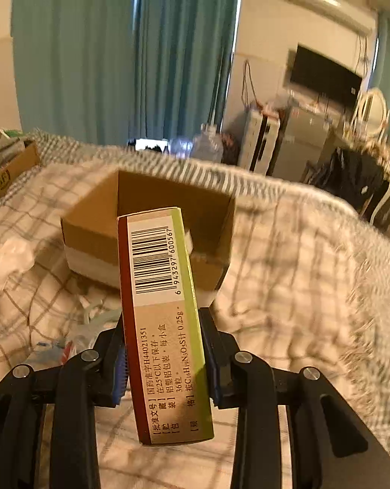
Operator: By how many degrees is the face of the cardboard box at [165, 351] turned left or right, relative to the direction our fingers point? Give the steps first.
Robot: Normal (right, down, forward): (0.00, -0.45, -0.89)
Fingers: (-0.12, -0.22, 0.97)
Result: Left by 9 degrees.
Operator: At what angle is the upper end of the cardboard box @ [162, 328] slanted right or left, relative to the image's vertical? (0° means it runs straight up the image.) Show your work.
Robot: Ends: upper [150, 209]; lower [176, 444]
Result: Left by 6 degrees.
